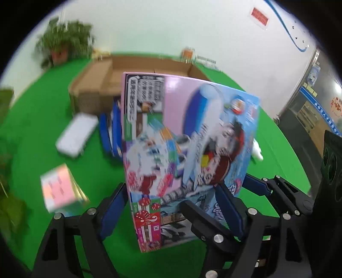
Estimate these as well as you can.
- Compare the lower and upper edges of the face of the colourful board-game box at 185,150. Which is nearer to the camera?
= The upper edge
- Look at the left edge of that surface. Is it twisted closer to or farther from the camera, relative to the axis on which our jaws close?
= Closer to the camera
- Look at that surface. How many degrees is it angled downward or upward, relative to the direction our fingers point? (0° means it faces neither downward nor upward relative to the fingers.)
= Downward by 3°
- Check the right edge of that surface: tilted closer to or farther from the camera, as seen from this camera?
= Farther from the camera
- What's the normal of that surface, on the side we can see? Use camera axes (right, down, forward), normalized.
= [0.30, 0.25, -0.92]
